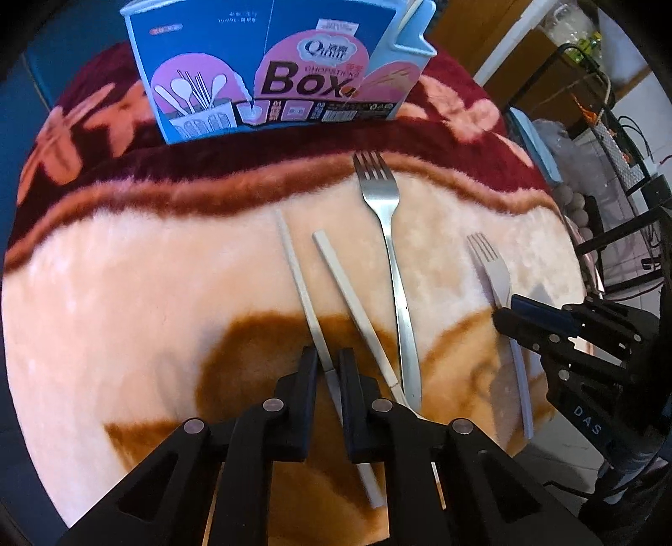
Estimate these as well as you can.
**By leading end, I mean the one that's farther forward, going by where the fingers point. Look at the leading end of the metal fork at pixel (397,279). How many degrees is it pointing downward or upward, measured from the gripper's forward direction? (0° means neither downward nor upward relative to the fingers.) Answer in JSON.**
{"direction": "up", "degrees": 65}

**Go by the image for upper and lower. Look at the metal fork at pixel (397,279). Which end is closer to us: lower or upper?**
lower

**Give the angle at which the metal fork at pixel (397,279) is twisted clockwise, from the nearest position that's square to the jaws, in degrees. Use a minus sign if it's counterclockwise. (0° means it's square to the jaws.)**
-8

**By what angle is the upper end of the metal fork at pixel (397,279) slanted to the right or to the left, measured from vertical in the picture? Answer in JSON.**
{"direction": "left", "degrees": 9}

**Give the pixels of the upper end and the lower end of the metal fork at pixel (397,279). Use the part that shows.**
(369,149) and (413,411)

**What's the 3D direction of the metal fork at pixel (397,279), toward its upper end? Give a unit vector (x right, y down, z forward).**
x=-0.13, y=-0.97, z=0.21

